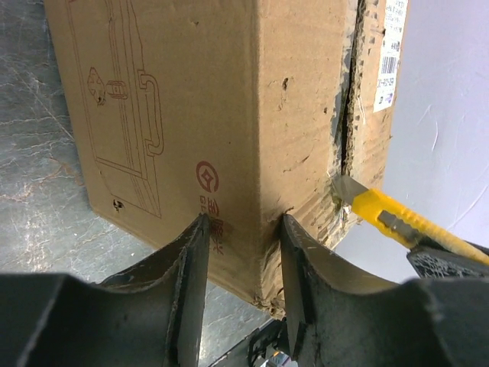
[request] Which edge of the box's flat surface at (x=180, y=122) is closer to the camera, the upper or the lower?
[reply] The upper edge
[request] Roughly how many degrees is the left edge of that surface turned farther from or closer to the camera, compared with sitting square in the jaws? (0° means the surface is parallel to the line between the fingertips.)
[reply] Farther from the camera by 40 degrees
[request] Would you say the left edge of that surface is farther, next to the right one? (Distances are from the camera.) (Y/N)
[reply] Y
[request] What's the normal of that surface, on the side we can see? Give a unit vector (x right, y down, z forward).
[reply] x=-0.65, y=0.31, z=-0.70
